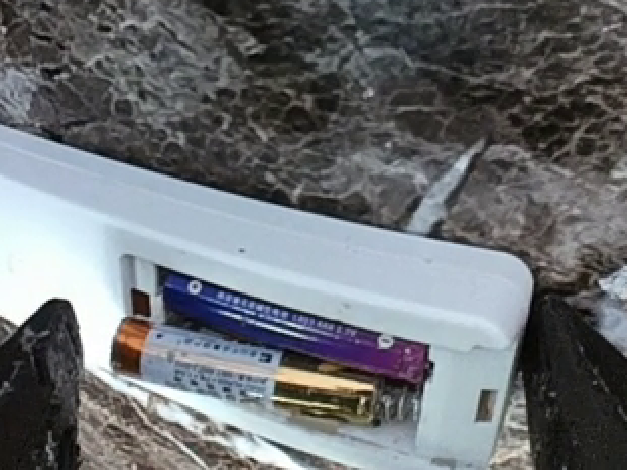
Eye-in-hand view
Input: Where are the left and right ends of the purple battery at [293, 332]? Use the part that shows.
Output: [161, 290] and [428, 366]
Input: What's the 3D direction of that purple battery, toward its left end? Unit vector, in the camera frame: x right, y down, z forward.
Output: x=-0.92, y=-0.22, z=0.31
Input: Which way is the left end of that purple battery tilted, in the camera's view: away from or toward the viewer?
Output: away
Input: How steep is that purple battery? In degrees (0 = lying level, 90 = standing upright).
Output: 2 degrees
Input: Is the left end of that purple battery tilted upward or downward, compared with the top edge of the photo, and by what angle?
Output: 16 degrees up
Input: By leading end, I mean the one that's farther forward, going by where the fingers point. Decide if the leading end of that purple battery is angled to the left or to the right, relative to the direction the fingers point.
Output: left
